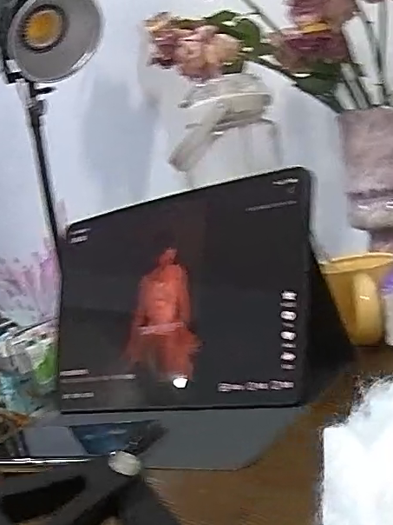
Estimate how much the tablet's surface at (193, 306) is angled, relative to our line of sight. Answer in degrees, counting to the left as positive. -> 39
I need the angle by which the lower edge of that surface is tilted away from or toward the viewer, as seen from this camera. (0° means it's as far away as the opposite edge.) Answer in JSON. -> {"direction": "toward", "degrees": 12}
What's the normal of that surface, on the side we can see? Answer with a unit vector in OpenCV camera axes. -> (-0.62, -0.22, -0.76)
